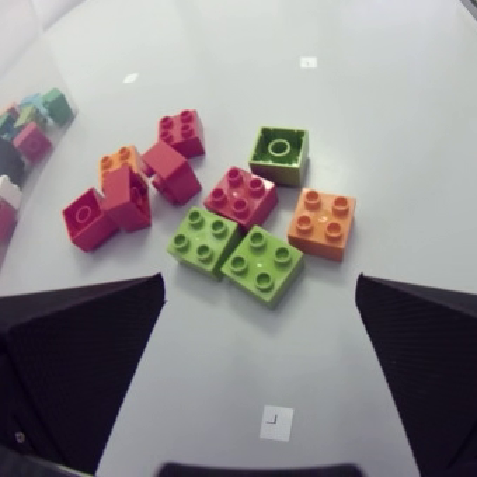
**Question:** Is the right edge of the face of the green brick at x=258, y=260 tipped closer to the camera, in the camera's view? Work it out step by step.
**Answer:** Normal (right, down, forward): x=-0.24, y=-0.43, z=-0.87
Result: Yep

